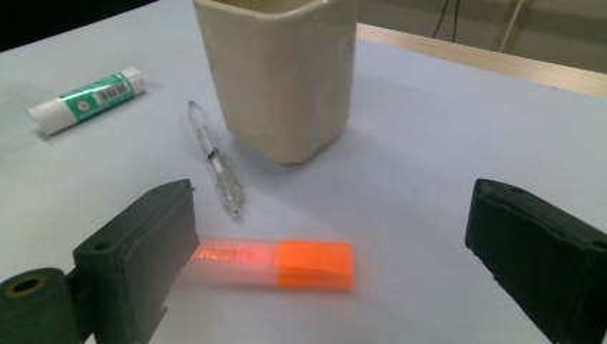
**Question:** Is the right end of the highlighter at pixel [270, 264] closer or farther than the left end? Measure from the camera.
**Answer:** Closer.

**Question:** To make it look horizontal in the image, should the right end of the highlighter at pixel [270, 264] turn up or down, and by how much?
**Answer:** Turn it up by 3 deg.

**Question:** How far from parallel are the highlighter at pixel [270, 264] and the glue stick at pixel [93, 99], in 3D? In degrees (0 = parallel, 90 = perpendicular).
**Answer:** 55 deg.

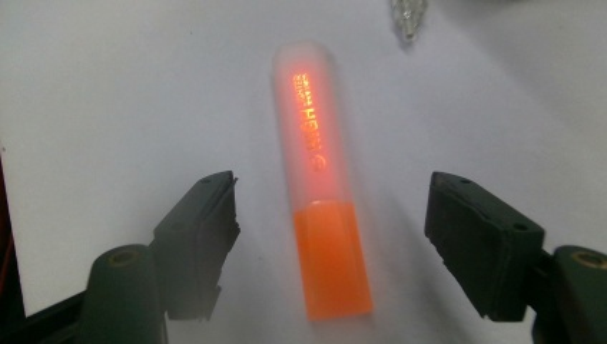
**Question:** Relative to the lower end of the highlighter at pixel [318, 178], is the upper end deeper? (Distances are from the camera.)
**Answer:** Yes.

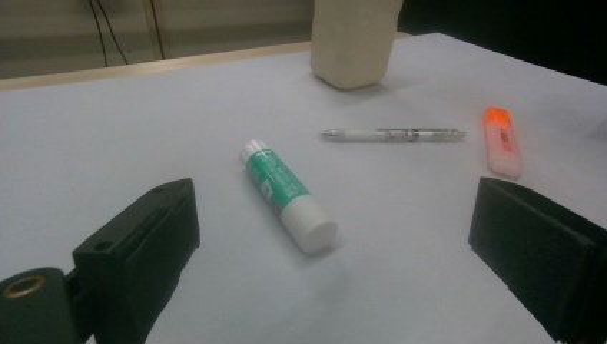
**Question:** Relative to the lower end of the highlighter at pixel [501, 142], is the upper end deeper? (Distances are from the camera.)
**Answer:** Yes.

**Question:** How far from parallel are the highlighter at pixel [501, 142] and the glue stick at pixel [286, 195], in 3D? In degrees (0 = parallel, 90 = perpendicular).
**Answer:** 52 deg.

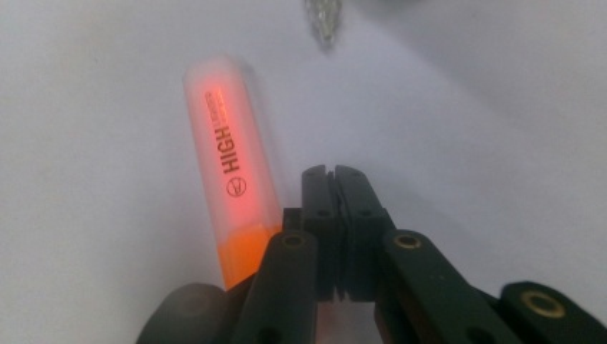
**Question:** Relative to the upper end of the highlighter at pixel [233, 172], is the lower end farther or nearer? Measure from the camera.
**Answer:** Nearer.

